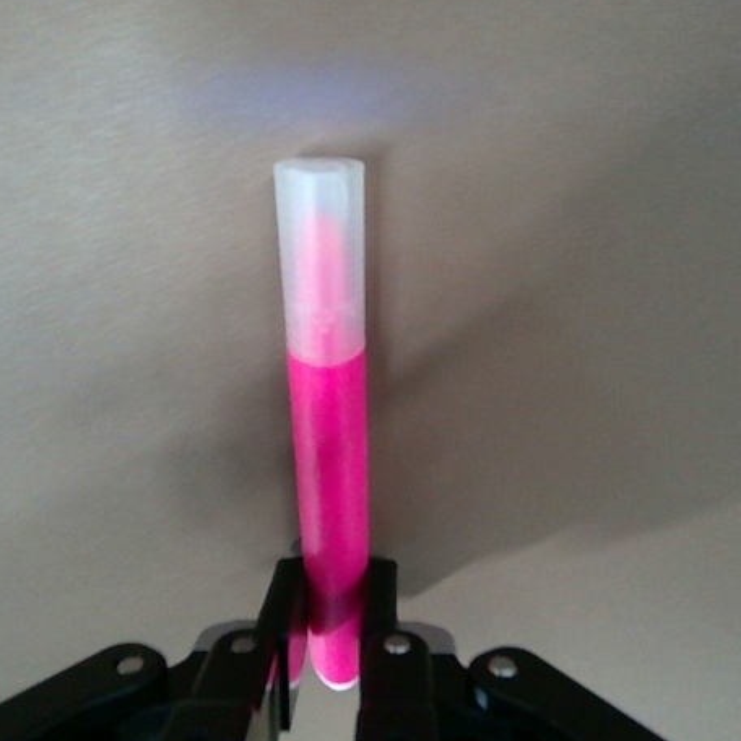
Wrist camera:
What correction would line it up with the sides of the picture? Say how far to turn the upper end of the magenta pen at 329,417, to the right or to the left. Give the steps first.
Ends: upper 322,158; lower 337,689
Result: turn it 2° right

